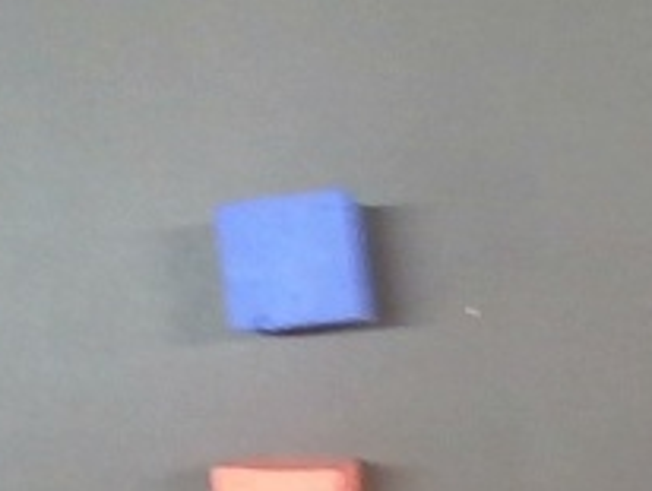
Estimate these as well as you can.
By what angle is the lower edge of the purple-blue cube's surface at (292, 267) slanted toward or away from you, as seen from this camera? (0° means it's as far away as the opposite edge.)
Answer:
0°.
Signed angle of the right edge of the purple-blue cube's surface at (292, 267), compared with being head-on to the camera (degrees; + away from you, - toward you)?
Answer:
-8
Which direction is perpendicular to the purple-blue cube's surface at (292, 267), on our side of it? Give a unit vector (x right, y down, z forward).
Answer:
[-0.11, -0.02, -0.99]
